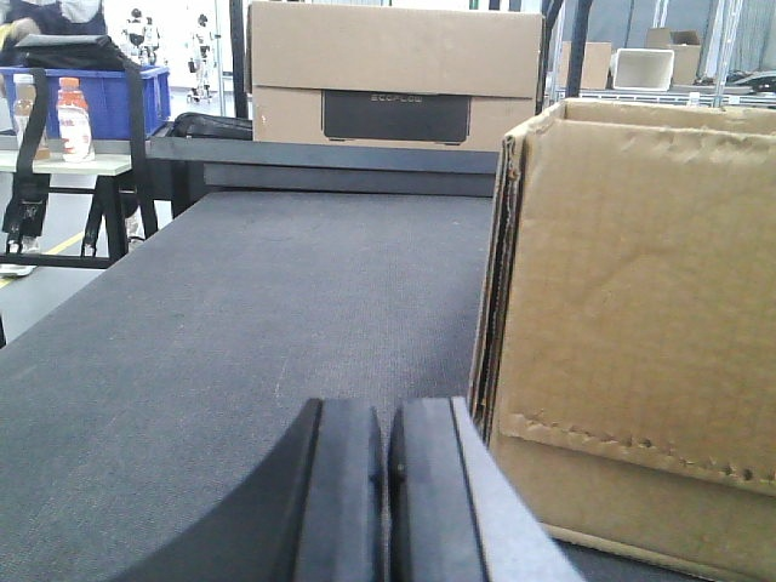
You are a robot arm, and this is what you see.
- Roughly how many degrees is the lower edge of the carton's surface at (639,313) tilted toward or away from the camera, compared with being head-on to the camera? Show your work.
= Normal (right, down, forward): x=-0.29, y=0.34, z=-0.89
Result: Away from the camera by 22 deg
